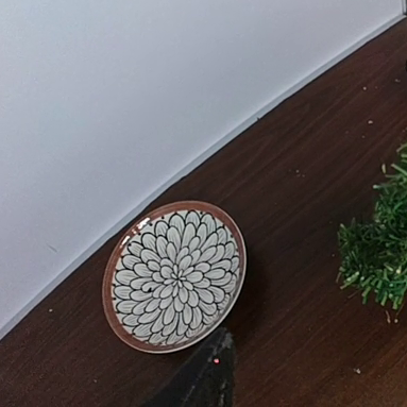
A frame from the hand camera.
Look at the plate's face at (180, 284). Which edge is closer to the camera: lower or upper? The lower edge
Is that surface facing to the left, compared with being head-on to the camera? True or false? True
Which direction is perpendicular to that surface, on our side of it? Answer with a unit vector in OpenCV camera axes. (-0.42, -0.57, -0.71)
